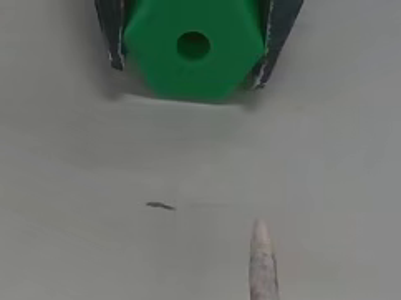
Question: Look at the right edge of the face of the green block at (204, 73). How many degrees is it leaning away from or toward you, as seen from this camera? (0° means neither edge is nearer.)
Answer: 2 degrees toward me.

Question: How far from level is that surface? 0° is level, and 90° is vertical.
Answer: 89 degrees.

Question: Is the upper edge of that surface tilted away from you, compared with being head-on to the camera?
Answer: No.

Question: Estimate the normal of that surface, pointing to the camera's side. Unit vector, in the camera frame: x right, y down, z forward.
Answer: (-0.03, 0.72, -0.70)

